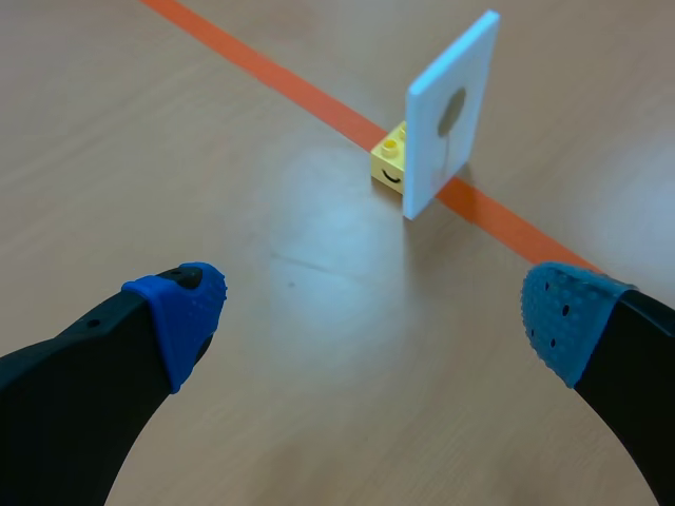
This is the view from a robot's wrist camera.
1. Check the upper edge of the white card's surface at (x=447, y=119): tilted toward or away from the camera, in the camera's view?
toward
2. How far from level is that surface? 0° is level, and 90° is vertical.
86°
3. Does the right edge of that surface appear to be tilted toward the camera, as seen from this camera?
no
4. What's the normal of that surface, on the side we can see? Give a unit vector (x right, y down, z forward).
x=0.73, y=0.54, z=-0.42
